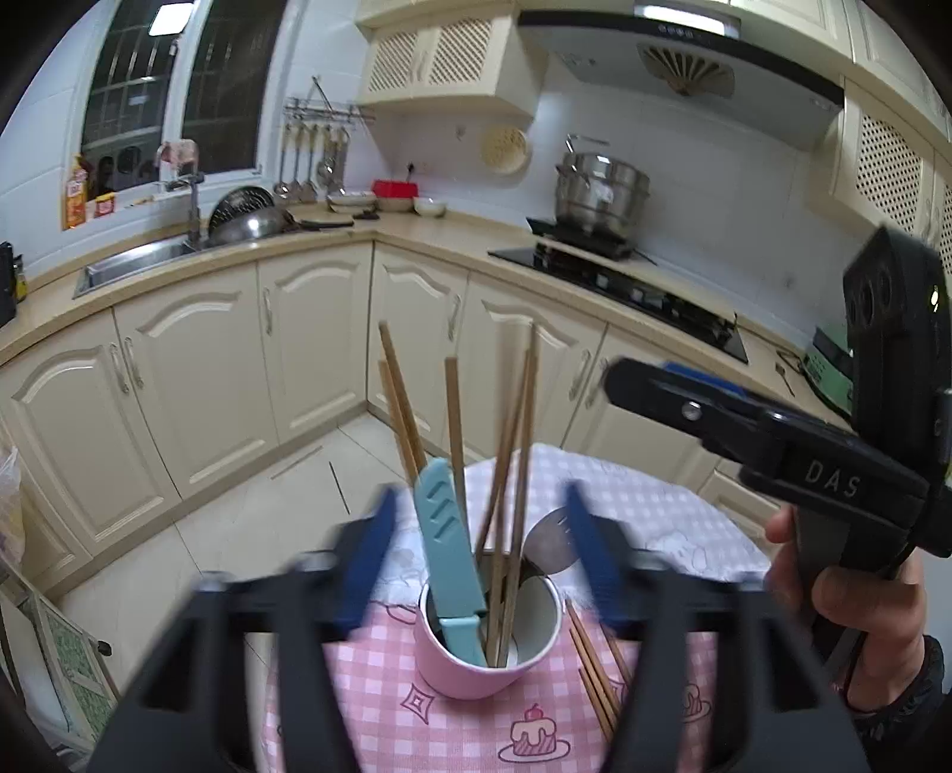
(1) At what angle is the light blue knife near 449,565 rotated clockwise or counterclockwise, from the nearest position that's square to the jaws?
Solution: 8° counterclockwise.
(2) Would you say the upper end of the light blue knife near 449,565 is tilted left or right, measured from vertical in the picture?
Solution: Left.
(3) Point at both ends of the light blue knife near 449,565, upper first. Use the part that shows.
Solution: 430,459 and 471,668
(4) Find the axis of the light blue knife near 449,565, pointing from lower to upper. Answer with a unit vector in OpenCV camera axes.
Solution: x=-0.13, y=-0.99, z=-0.07
